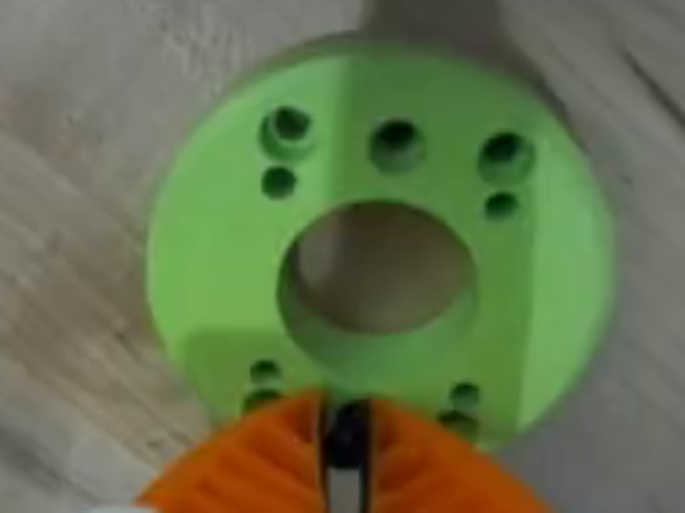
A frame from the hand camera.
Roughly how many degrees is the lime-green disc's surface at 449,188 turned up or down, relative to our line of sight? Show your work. Normal (right, down, forward): x=-0.05, y=0.39, z=-0.92
Result: 19 deg down
